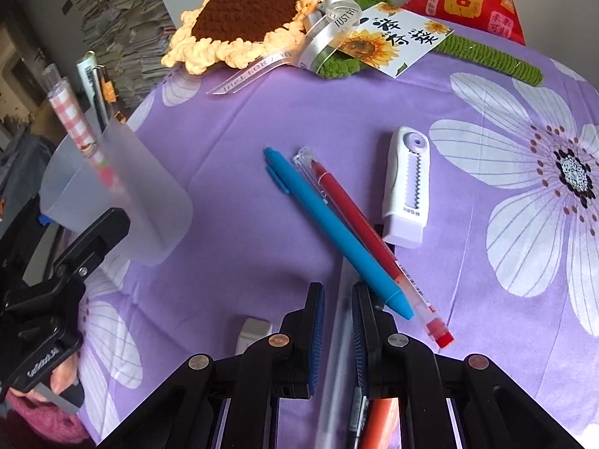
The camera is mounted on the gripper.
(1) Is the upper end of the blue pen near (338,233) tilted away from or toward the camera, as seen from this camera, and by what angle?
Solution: 31° away.
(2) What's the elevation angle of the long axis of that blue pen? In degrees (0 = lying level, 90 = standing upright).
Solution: 6°.
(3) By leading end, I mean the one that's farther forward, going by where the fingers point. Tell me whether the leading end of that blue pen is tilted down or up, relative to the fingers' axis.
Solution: Up.
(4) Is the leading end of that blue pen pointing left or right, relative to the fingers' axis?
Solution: Left.
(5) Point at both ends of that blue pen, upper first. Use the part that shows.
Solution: (265,149) and (412,317)
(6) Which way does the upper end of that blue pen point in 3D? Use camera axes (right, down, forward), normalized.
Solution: [-0.52, -0.66, 0.54]
